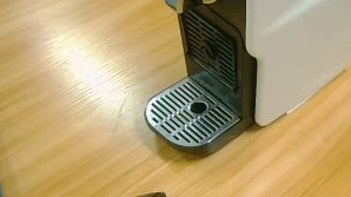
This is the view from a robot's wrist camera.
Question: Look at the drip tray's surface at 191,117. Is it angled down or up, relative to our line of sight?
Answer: Up

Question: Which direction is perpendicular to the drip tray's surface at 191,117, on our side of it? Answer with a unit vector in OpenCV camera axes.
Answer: x=-0.09, y=-0.70, z=-0.71

